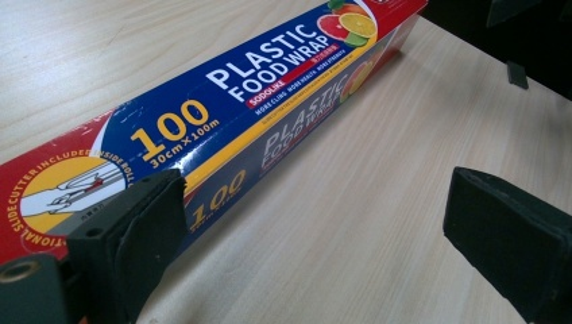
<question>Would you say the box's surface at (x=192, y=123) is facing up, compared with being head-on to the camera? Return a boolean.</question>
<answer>True</answer>
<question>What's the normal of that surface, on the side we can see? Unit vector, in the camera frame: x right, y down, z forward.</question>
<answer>[0.24, -0.52, -0.82]</answer>
